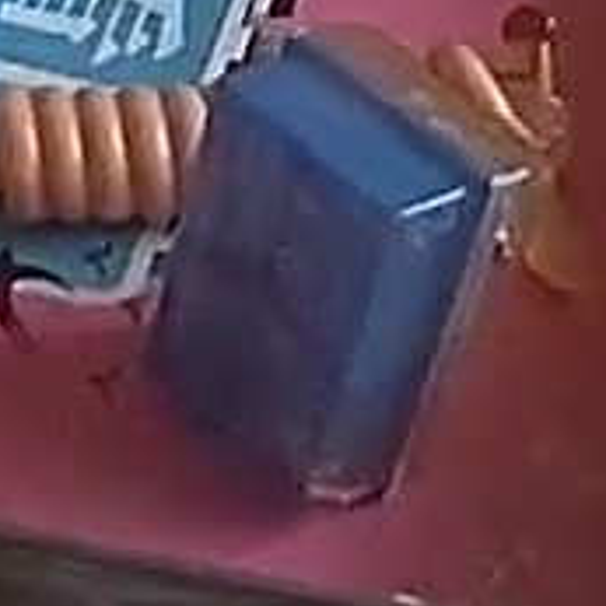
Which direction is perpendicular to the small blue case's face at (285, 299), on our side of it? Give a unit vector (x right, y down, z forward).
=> (-0.70, 0.28, -0.66)
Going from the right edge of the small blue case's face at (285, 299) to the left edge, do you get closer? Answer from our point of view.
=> no
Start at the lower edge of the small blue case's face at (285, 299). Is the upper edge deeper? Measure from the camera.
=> no
